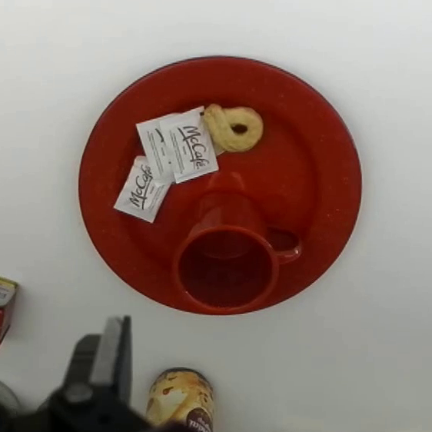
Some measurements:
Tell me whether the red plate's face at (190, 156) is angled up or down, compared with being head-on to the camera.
down

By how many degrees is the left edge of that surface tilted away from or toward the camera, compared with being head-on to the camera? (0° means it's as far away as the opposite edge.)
5° away from the camera

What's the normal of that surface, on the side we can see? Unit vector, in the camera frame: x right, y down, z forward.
x=-0.04, y=0.39, z=-0.92

